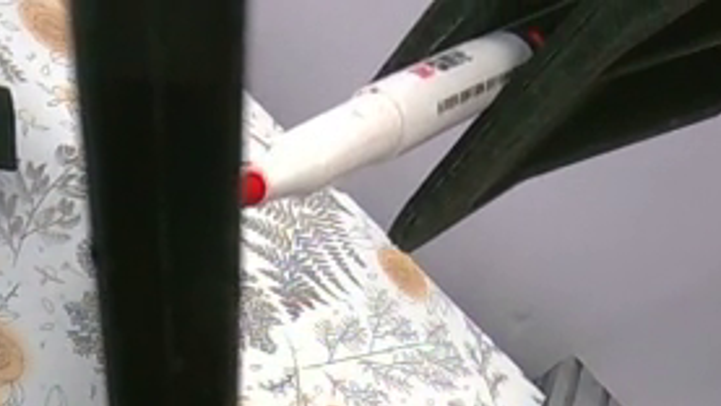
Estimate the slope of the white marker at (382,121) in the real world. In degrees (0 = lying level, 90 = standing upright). 12°
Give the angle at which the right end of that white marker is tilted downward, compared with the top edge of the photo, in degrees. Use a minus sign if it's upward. -28
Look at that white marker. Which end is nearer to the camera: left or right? left
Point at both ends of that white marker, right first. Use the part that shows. (539,38) and (240,197)
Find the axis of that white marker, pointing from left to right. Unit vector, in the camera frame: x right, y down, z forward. x=0.51, y=-0.28, z=0.81
